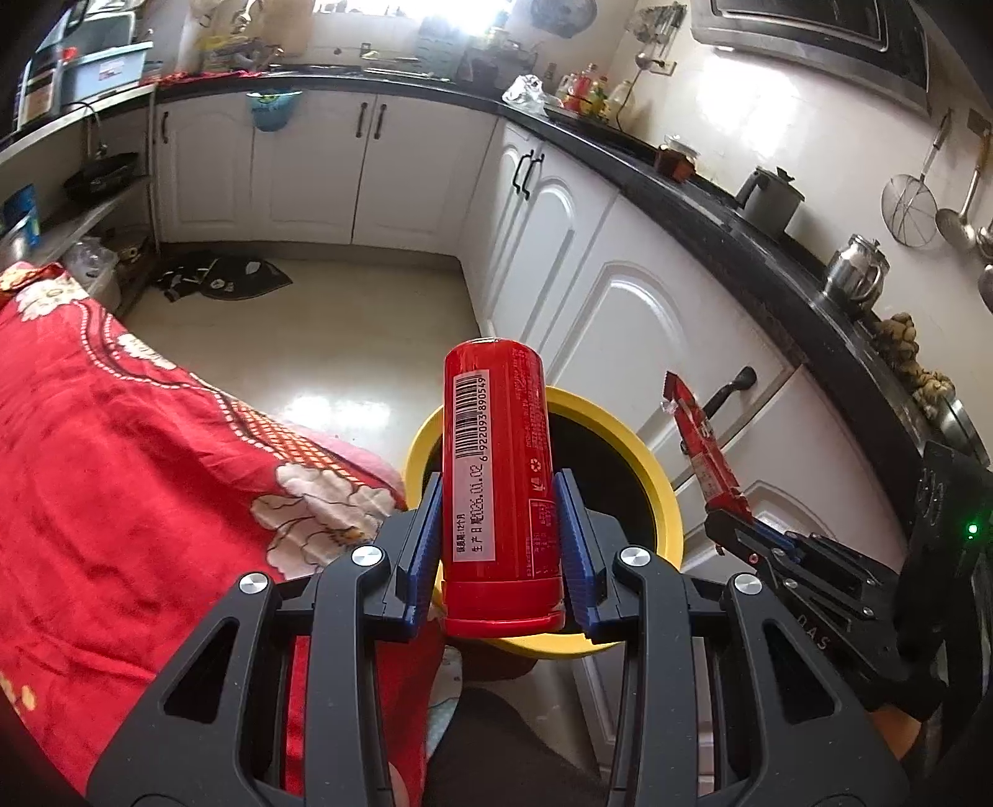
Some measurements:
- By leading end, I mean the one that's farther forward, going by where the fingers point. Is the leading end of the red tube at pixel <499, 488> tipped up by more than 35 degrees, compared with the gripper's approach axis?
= yes
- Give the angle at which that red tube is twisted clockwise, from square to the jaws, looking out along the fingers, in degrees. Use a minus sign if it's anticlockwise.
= -1
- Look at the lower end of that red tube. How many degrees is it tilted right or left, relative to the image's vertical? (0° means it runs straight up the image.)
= right by 1 degree
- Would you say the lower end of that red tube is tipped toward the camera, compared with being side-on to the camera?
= yes
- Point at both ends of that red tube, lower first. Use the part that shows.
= <501, 637> and <496, 338>
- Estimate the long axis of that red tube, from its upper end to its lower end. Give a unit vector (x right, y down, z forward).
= x=0.02, y=0.91, z=-0.42
